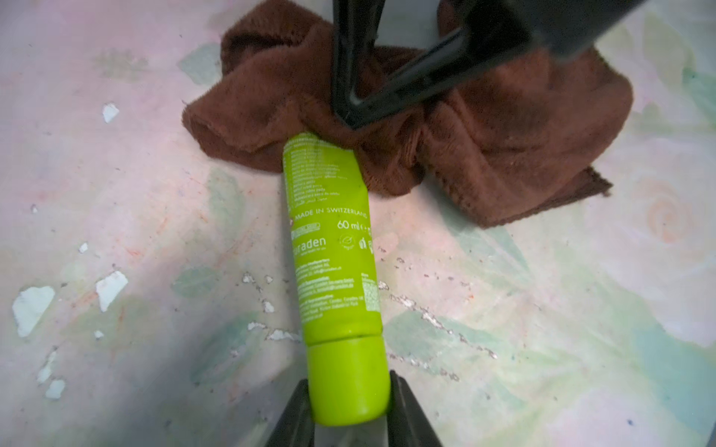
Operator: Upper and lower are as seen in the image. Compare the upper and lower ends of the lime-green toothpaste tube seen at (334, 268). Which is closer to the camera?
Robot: lower
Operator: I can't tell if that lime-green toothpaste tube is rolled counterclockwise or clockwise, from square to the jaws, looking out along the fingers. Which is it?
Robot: counterclockwise
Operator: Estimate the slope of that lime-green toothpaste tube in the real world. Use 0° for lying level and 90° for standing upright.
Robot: 1 degree
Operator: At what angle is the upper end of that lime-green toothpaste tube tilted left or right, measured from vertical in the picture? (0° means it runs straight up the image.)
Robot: 7 degrees left
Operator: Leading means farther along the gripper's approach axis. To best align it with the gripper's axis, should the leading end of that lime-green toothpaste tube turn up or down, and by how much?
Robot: turn it 47 degrees down
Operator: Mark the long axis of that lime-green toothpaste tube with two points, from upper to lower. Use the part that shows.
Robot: (317, 131) and (354, 424)
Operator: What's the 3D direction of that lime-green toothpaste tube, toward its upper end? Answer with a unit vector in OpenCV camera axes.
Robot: (-0.16, -0.94, 0.32)
